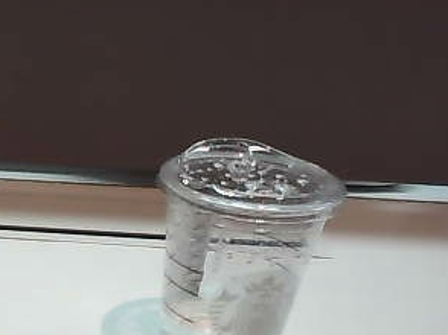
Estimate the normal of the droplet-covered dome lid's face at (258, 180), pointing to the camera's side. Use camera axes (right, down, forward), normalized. [0.15, -0.90, -0.40]
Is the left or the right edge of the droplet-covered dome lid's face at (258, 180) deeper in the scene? Right
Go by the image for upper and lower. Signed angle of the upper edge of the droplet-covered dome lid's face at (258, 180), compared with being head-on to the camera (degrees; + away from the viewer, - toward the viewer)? 65
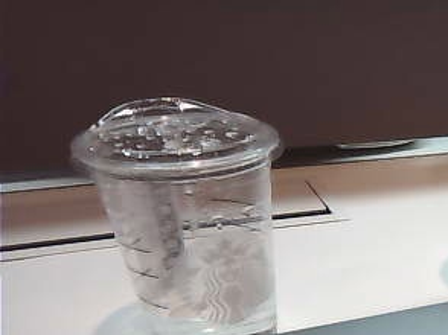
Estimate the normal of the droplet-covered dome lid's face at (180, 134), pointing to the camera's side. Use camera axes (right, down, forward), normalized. [-0.11, -0.91, -0.41]
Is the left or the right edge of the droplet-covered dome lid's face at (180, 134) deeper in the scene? Left
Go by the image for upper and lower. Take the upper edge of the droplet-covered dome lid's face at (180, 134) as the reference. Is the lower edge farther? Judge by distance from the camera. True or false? False
